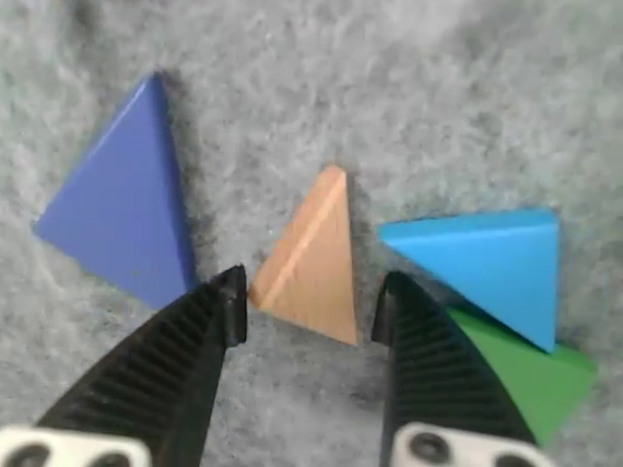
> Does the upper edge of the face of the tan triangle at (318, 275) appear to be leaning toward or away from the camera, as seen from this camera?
Toward.
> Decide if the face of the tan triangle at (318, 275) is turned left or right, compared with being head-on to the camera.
Right.
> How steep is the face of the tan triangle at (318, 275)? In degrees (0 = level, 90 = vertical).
18°.
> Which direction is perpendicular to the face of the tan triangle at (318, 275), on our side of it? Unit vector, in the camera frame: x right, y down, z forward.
[0.23, 0.47, -0.85]
